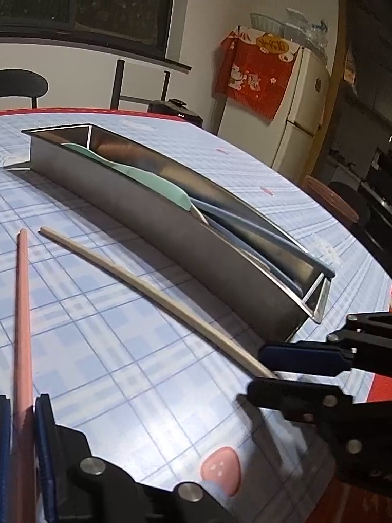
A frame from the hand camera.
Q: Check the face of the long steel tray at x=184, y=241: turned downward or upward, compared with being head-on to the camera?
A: down
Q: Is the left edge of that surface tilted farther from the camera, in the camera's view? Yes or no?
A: yes
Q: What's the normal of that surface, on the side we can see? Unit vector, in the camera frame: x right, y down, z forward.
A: (-0.52, 0.39, -0.76)
